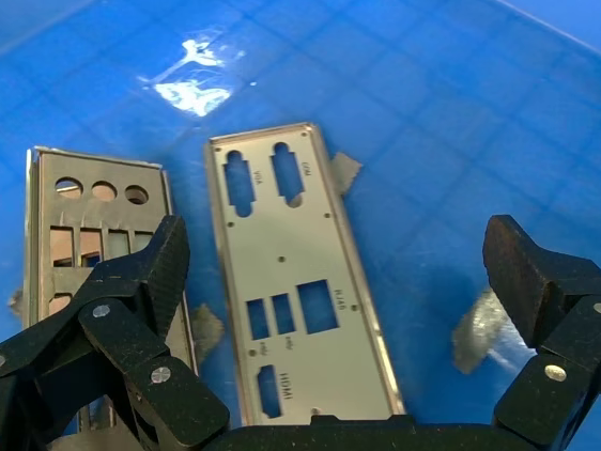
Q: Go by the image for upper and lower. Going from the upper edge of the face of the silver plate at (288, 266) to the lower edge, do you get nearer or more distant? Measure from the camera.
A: nearer
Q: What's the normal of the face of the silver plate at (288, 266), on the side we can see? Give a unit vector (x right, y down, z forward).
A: [0.02, -0.43, -0.90]
